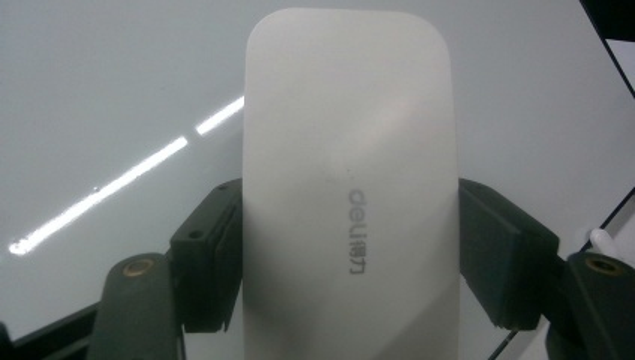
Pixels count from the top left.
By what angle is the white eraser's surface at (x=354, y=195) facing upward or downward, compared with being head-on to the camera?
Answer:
up by 2 degrees
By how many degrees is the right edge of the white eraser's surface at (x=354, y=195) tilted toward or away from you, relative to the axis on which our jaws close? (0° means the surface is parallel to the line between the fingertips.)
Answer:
away by 4 degrees
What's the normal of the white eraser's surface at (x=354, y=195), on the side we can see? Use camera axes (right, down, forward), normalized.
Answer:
(0.07, -0.08, -0.99)
